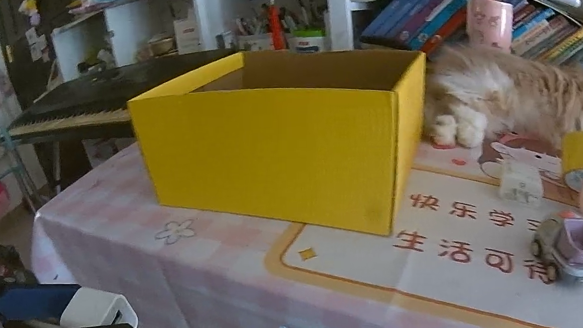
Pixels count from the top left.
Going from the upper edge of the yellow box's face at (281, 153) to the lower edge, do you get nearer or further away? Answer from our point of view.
further away

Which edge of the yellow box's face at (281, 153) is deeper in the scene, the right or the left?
left

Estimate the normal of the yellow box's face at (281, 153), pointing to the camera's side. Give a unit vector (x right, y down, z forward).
[-0.38, 0.44, -0.81]

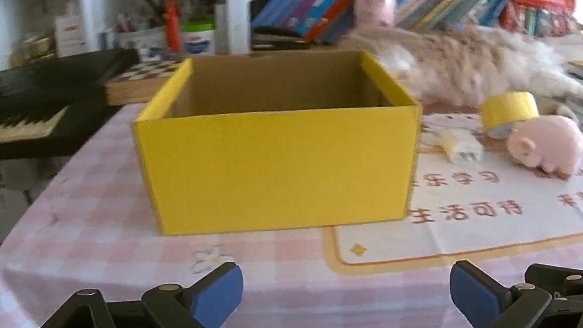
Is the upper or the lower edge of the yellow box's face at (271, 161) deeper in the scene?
lower

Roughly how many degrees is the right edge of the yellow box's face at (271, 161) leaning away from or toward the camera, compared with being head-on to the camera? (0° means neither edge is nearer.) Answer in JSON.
{"direction": "away", "degrees": 1}

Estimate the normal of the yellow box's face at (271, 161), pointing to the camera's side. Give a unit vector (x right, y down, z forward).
[0.06, 0.51, -0.86]

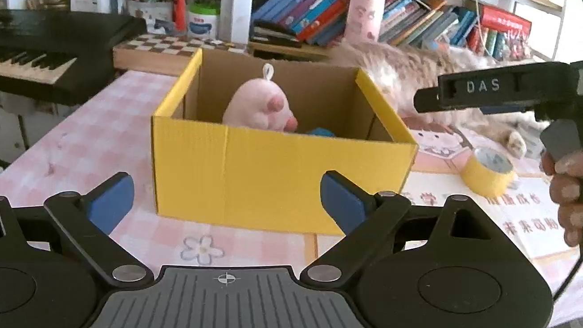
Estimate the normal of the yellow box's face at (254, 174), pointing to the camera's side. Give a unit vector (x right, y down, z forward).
[0.06, 0.59, -0.81]

